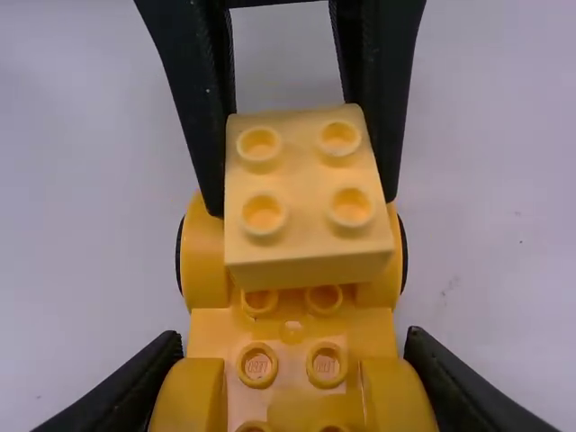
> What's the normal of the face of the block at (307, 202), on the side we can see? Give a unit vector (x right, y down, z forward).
(-0.05, -0.43, -0.90)
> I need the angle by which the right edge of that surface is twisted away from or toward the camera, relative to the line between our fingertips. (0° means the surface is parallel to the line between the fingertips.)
Toward the camera by 2 degrees
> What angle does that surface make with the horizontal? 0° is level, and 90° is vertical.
6 degrees
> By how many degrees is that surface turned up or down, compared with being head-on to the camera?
Up by 28 degrees
